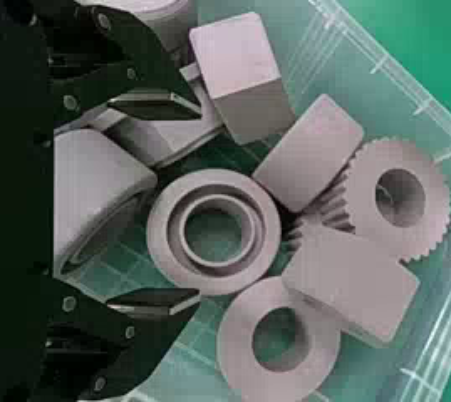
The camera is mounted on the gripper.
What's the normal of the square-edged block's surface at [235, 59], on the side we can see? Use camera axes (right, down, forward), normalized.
(-0.23, -0.07, -0.97)
